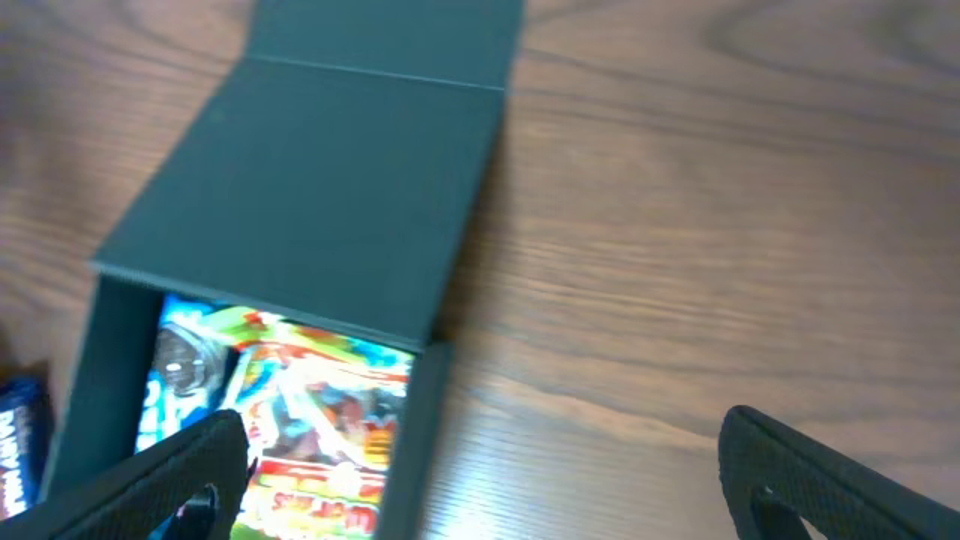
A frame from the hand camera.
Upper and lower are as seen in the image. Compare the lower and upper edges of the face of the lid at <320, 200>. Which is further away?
Upper
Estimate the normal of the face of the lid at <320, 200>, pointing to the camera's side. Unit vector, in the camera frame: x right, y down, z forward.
[-0.05, -0.49, -0.87]
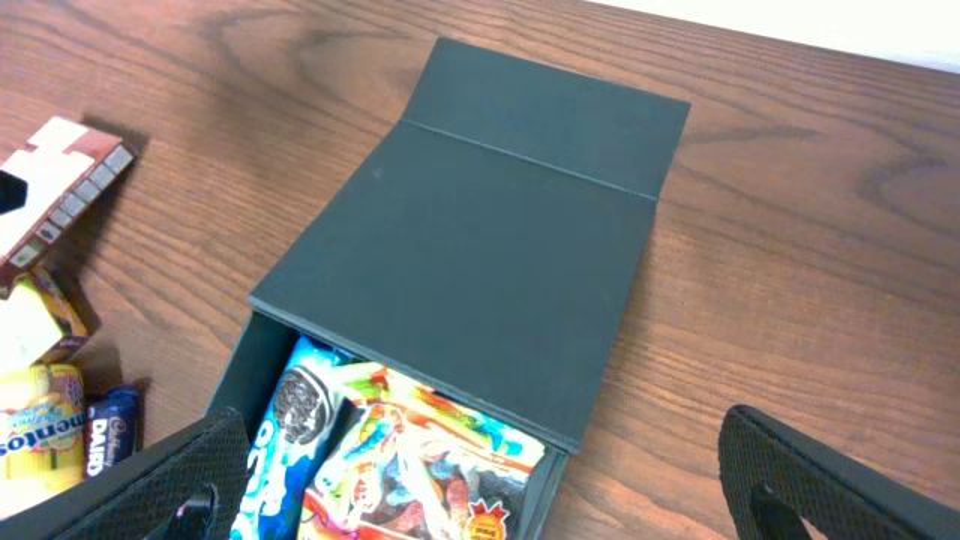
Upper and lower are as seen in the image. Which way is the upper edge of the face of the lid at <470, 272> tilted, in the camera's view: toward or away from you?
Away
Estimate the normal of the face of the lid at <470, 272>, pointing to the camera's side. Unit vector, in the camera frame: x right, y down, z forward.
[0.03, -0.58, -0.81]
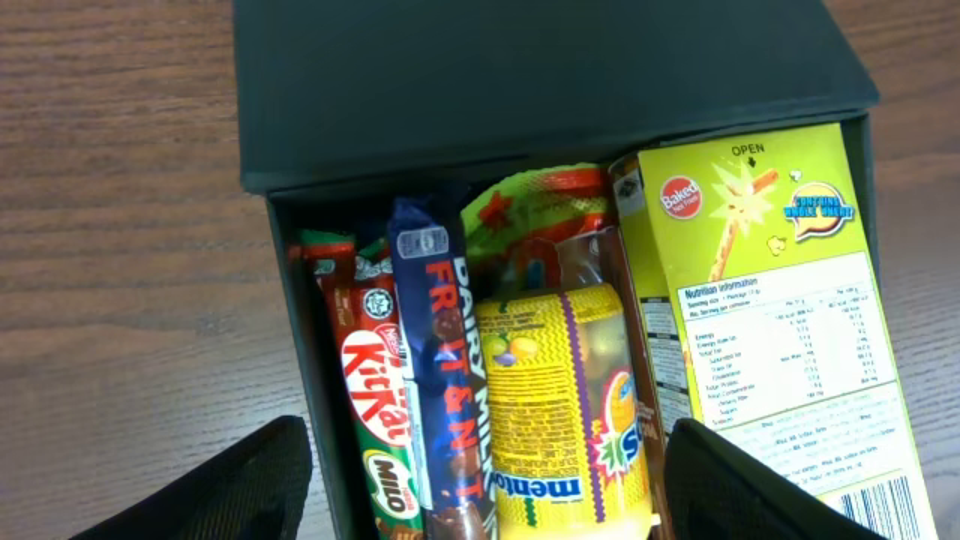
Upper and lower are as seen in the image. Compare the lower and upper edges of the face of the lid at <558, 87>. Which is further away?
Upper
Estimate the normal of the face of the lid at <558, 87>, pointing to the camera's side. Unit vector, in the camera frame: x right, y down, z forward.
[0.08, -0.36, -0.93]
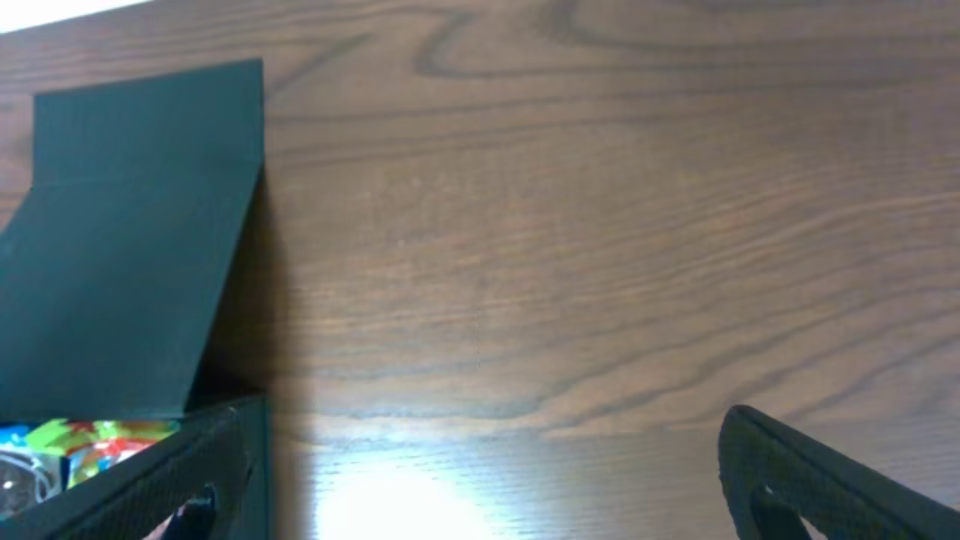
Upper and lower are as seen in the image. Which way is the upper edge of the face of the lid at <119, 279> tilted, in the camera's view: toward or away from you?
Away
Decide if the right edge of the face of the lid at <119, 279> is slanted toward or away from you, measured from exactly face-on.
Toward
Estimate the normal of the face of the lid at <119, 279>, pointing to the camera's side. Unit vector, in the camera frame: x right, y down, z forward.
[-0.16, -0.50, -0.85]
